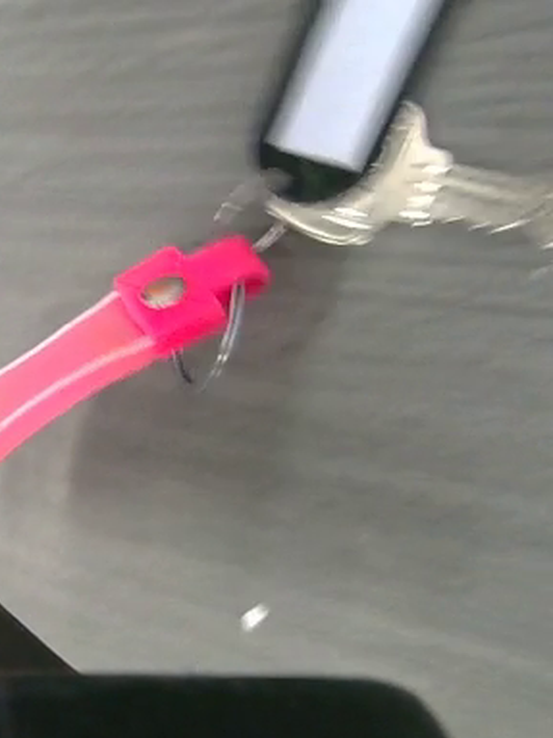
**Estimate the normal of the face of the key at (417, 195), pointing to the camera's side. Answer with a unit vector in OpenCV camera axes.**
(-0.20, 0.18, -0.96)

